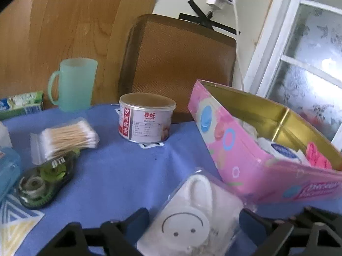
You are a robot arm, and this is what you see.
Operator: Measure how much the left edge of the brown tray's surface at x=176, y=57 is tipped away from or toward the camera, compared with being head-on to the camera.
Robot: Toward by 28 degrees
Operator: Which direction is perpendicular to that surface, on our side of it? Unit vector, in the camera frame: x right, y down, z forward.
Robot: x=0.45, y=0.34, z=-0.83
